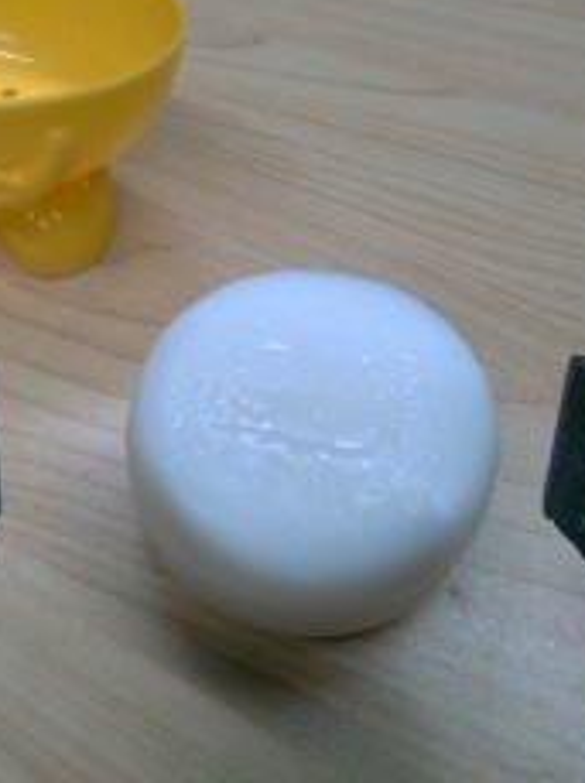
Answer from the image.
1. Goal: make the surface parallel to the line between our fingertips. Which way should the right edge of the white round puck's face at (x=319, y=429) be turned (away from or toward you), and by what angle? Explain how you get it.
Normal (right, down, forward): (0.08, -0.49, -0.87)
Line between the fingertips: (0.99, 0.00, 0.12)
Result: Turn it 1 degree away from me
